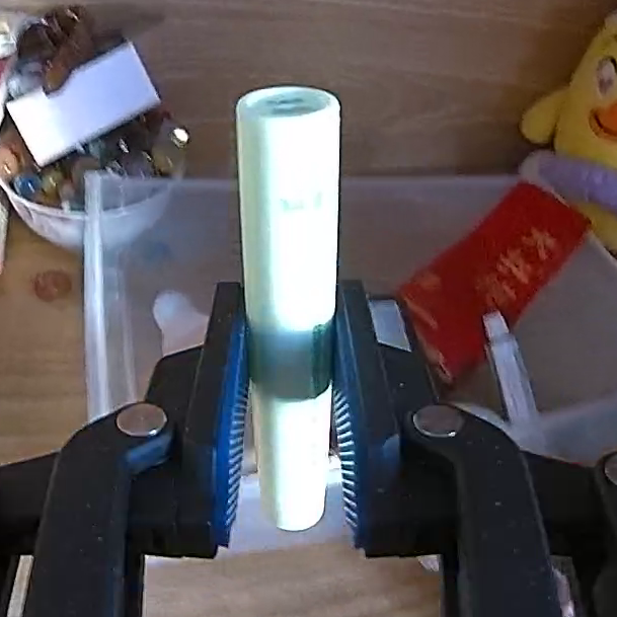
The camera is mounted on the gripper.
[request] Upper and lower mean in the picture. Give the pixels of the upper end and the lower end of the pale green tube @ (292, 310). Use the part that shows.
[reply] (292, 87) and (292, 530)
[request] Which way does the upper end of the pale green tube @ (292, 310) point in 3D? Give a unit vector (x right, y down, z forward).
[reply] x=0.01, y=-0.85, z=-0.53
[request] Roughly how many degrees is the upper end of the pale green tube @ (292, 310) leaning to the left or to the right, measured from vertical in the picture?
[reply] 0 deg.
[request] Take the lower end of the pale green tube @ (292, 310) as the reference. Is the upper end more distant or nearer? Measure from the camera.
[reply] Nearer.
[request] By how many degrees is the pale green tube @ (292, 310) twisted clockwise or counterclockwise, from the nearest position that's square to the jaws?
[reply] CCW by 1 deg.
